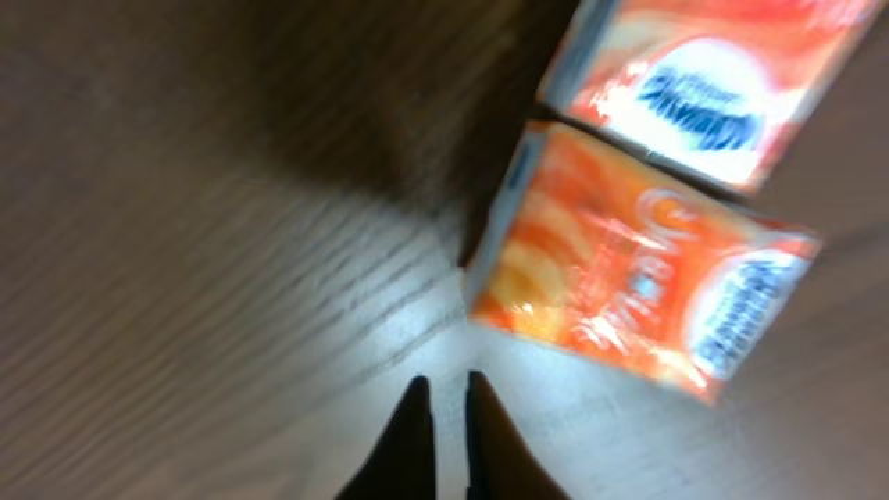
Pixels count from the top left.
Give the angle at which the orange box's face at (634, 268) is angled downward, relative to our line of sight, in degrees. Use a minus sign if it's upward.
21
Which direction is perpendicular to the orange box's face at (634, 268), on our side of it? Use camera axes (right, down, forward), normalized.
x=0.00, y=0.29, z=-0.96
